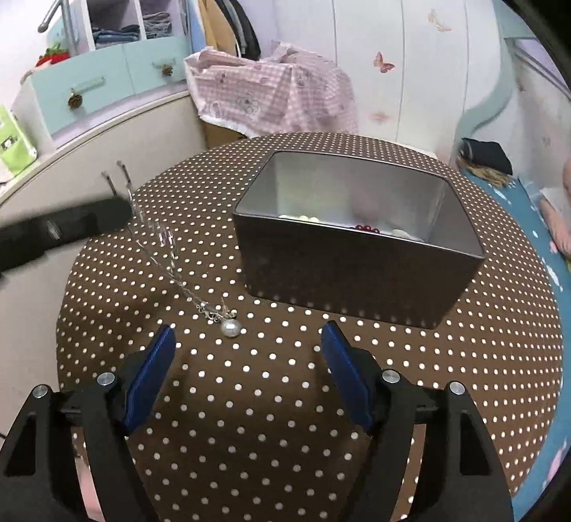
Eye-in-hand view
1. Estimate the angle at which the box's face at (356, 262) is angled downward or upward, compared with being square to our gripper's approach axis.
34° down
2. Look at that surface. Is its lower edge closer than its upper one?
no
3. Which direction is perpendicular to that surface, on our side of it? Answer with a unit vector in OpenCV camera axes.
x=-0.24, y=0.70, z=-0.68
